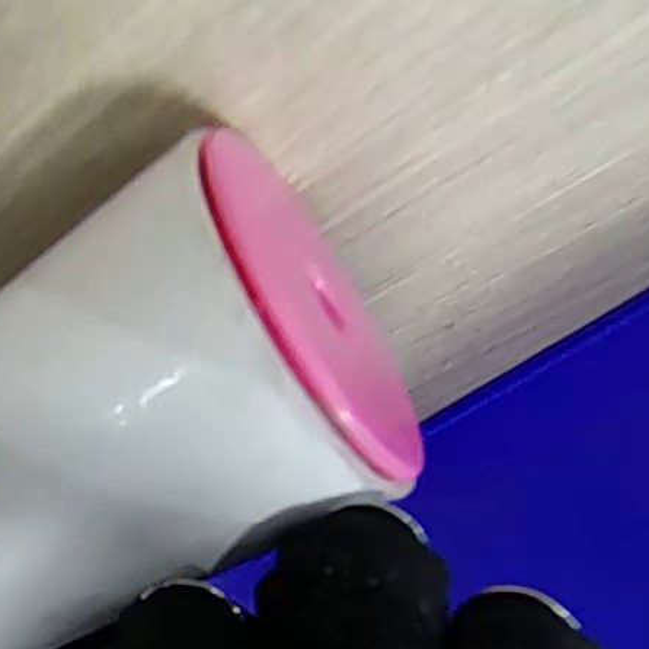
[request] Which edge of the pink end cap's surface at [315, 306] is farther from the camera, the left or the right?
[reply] Right.
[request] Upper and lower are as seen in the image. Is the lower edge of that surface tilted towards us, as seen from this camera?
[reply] Yes.
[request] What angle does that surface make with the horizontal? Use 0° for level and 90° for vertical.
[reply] 87°.
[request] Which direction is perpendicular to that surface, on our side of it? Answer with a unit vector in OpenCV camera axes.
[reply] x=0.86, y=-0.44, z=-0.24
